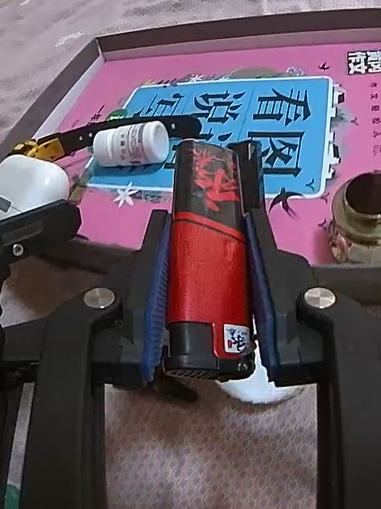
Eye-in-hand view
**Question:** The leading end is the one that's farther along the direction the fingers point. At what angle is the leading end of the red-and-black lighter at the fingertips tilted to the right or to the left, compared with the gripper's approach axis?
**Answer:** left by 1°

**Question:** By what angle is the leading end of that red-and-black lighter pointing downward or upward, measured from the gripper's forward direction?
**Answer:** up by 29°

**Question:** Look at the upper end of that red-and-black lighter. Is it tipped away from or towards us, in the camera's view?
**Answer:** away

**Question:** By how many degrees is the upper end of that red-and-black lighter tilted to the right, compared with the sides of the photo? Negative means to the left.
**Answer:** -1

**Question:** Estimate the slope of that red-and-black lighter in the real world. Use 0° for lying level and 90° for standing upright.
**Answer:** 2°

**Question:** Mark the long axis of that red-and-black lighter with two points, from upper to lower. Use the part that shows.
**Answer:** (206, 139) and (208, 379)

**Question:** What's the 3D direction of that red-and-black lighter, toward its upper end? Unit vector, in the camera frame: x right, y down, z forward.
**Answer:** (0.02, -0.89, 0.45)

